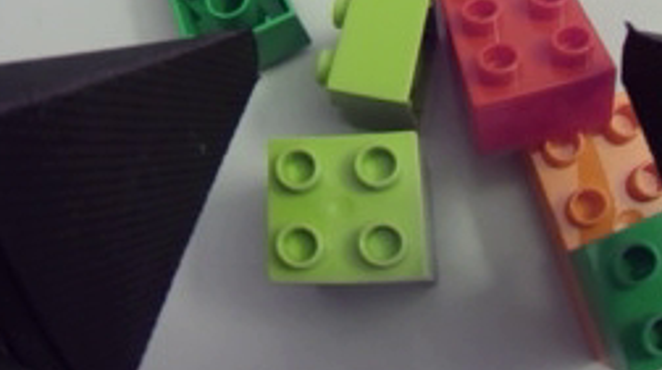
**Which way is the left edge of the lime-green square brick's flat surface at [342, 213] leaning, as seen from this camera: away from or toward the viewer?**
Away.

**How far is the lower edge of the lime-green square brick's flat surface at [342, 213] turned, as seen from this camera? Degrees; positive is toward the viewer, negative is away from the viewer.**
6

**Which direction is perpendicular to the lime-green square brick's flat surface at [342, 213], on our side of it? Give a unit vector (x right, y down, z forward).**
x=-0.19, y=-0.15, z=-0.97

